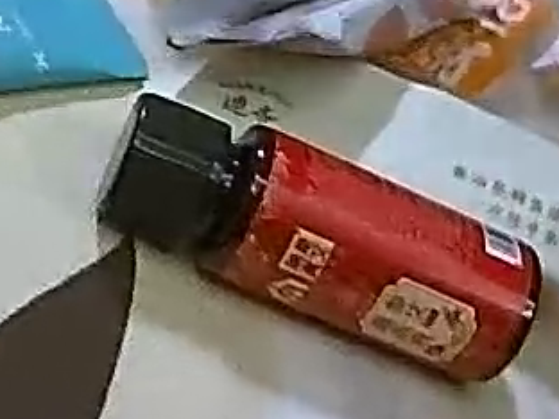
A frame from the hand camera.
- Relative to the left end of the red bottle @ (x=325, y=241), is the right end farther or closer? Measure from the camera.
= Farther
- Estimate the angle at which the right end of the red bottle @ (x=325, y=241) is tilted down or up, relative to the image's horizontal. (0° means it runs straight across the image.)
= 23 deg down
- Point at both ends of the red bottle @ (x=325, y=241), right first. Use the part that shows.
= (x=529, y=330) and (x=116, y=155)
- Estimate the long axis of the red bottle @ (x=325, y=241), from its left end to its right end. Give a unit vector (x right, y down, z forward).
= [0.89, 0.37, 0.26]
